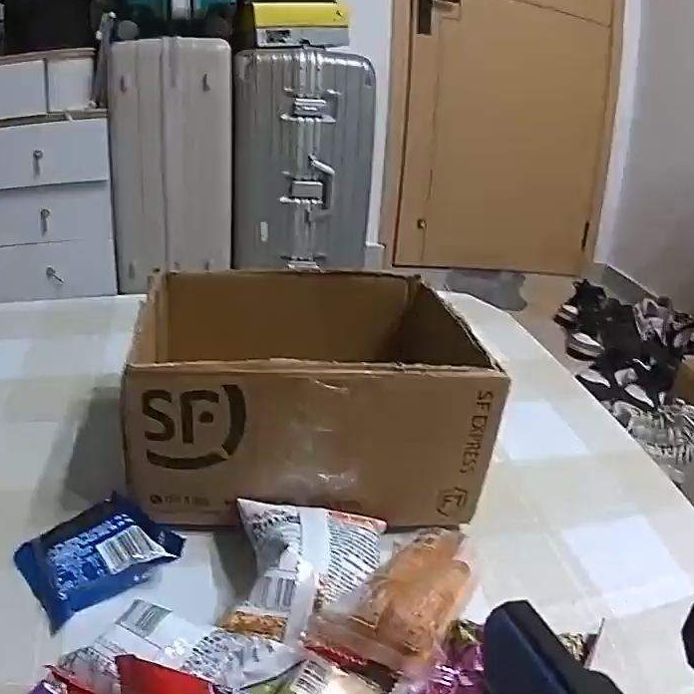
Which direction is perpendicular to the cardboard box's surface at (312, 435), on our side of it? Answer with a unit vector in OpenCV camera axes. x=0.14, y=0.39, z=-0.91
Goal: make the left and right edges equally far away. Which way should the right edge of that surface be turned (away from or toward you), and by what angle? Turn it toward me by 5°.
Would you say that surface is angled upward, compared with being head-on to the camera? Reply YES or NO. NO
